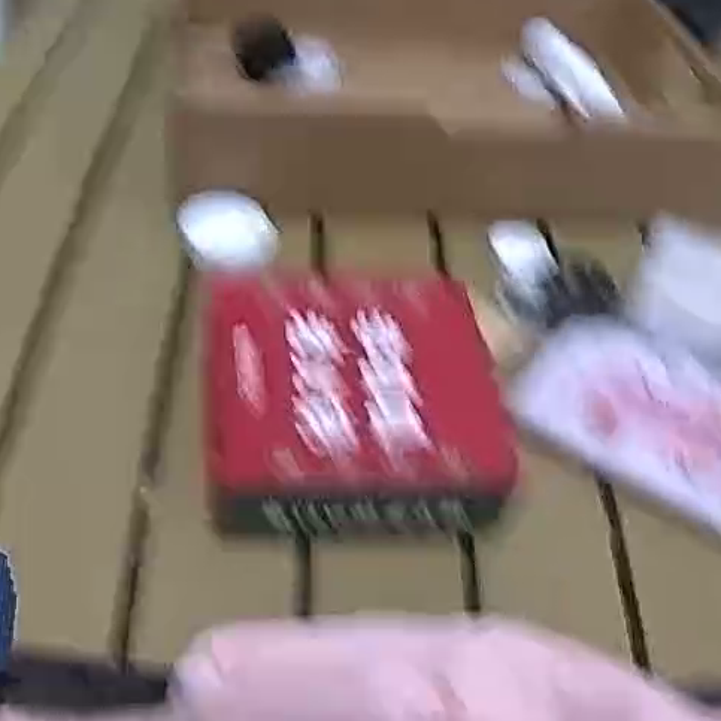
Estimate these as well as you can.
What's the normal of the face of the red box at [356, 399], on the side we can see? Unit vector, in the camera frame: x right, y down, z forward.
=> x=0.15, y=-0.69, z=-0.71
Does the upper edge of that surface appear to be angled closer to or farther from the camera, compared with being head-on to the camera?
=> farther from the camera
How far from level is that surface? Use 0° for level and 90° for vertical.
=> 1 degree
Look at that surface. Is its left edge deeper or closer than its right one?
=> closer
